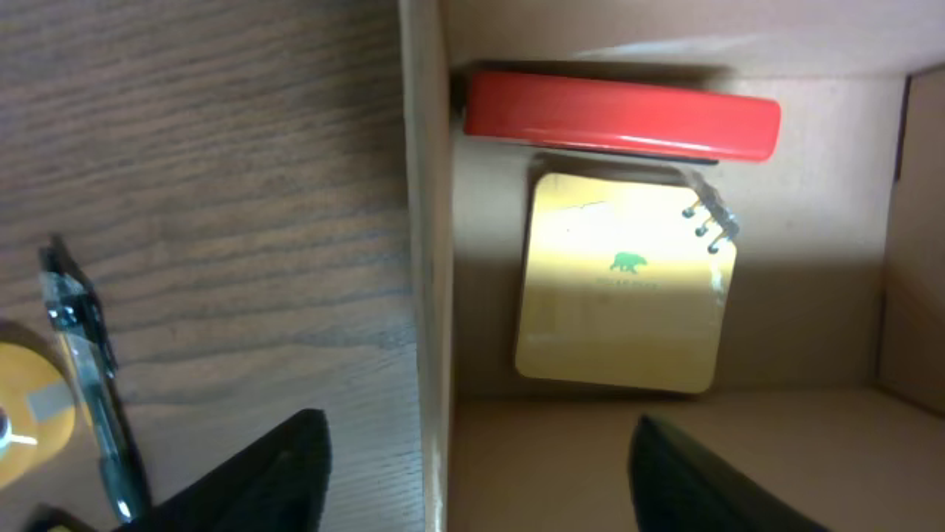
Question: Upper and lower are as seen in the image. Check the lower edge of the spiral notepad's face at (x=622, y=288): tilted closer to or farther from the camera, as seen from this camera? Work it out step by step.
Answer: Normal (right, down, forward): (-0.02, 0.19, -0.98)
Result: Farther.

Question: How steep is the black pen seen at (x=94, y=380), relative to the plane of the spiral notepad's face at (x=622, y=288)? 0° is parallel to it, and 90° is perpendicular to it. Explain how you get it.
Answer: Ends: lower (x=135, y=518); upper (x=53, y=241)
Axis, upper to lower (right, down, forward): (0.16, 0.98, 0.15)
Other normal: (-0.02, 0.19, -0.98)
Result: 2°.

